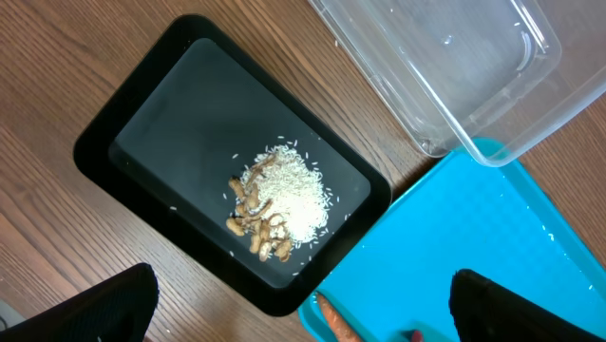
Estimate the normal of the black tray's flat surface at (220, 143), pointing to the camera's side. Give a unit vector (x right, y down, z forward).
x=0.05, y=0.14, z=-0.99
